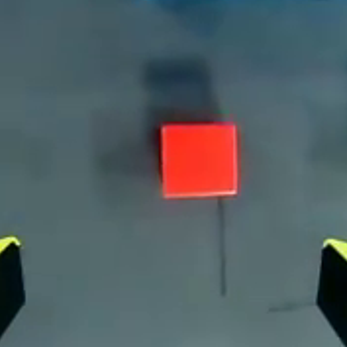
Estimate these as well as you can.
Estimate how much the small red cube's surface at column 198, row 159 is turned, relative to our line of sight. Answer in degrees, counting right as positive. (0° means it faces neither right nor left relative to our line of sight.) 6
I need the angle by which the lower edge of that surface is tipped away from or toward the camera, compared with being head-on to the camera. 4 degrees away from the camera
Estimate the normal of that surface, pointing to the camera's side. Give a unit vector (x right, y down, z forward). (0.05, 0.11, -0.99)
